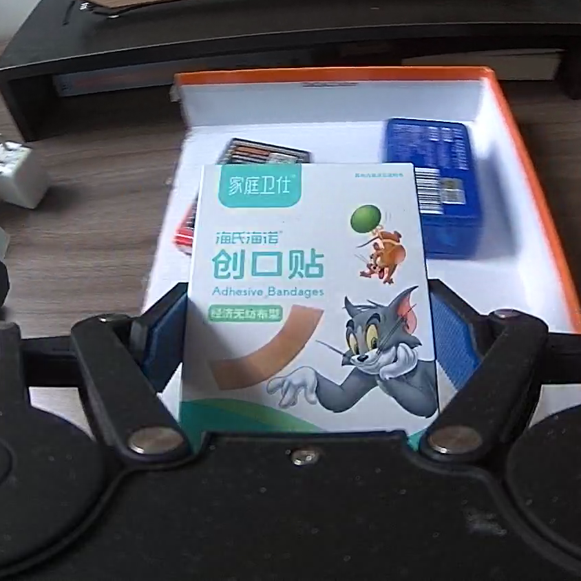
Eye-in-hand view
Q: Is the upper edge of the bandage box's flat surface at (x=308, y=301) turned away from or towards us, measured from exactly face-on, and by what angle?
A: 20 degrees away
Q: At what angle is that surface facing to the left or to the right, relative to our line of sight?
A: 0 degrees
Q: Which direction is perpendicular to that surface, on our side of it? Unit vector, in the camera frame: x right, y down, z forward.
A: (-0.03, -0.37, -0.93)
